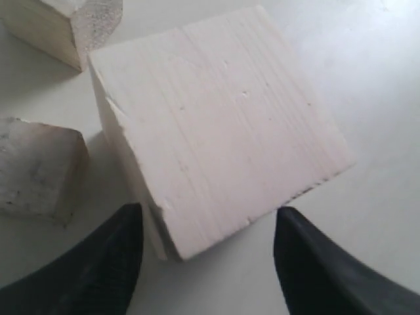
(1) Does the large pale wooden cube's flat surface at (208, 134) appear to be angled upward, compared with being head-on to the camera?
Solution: yep
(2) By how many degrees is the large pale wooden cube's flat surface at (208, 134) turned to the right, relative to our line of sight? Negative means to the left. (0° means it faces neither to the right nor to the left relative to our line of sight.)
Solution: 15
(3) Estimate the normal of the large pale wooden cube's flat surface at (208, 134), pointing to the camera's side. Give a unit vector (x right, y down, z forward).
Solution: [0.25, -0.29, -0.92]
